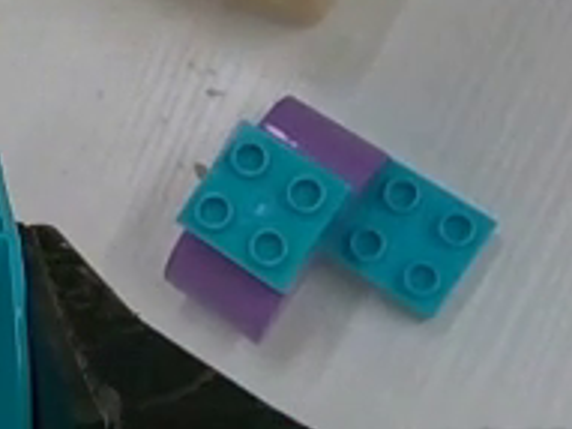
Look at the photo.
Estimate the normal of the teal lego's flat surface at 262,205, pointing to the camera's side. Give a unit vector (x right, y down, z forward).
x=-0.03, y=-0.09, z=-1.00

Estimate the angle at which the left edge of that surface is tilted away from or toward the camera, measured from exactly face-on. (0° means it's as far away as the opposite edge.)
away from the camera by 3 degrees

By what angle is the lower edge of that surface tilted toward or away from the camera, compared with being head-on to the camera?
toward the camera by 5 degrees

